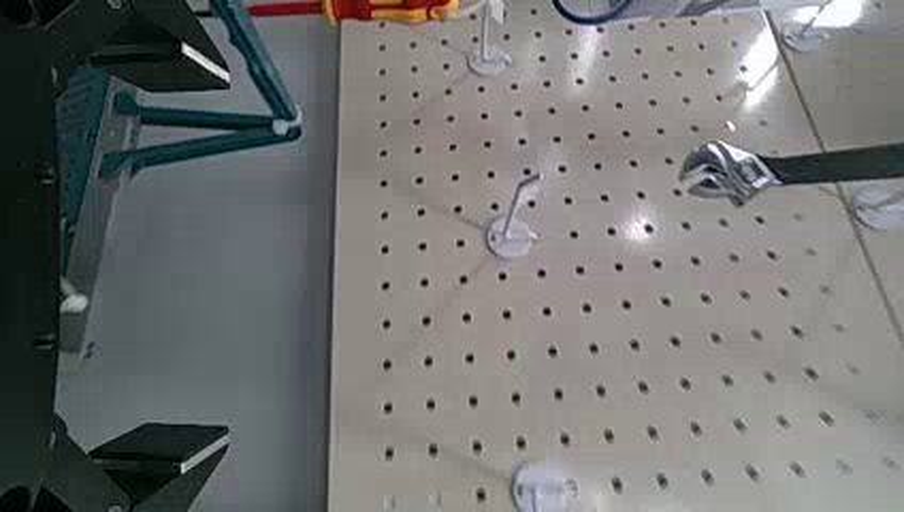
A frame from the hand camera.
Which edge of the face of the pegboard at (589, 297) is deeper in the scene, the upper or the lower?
upper
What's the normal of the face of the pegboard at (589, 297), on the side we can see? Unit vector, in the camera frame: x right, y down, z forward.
x=-0.04, y=-0.36, z=-0.93
